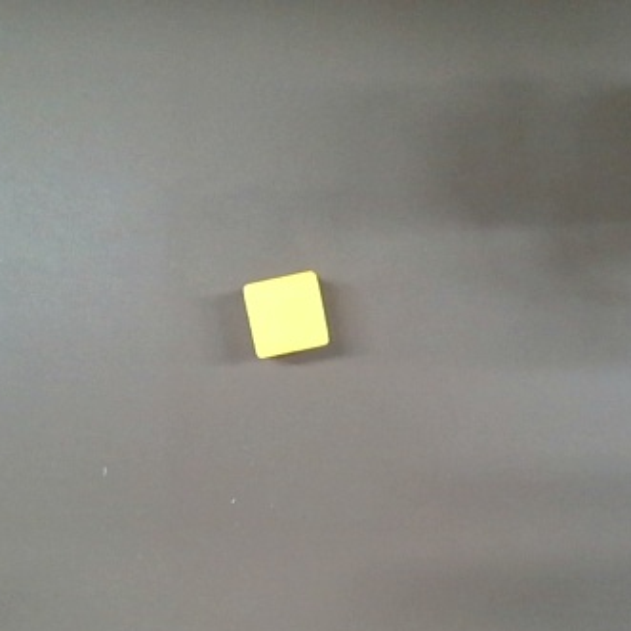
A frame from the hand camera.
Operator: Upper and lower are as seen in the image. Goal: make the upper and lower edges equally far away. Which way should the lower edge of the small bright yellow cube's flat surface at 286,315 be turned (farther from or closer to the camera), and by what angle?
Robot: turn it farther from the camera by 2°
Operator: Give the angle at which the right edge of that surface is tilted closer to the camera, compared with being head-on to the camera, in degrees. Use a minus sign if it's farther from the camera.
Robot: -1
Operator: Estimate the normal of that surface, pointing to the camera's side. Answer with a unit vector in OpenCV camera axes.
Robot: x=0.05, y=-0.04, z=-1.00
